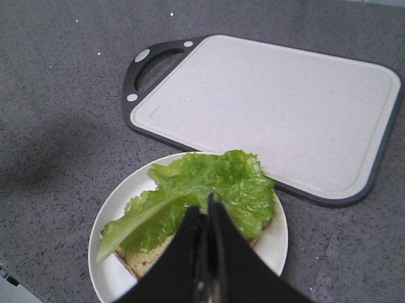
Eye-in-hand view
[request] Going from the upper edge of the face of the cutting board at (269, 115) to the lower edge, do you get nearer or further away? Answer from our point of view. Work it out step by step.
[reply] Normal (right, down, forward): (-0.12, -0.64, -0.76)
Result: Nearer
